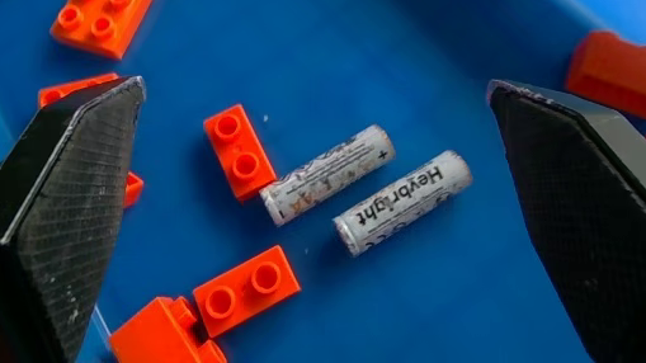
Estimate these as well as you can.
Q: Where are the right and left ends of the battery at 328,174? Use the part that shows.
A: 389,137 and 267,210
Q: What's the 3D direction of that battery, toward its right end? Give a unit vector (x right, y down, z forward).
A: x=0.85, y=-0.51, z=0.14
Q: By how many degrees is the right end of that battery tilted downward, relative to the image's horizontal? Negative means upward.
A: -31
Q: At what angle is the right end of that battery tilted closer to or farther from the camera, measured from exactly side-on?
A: 9 degrees farther
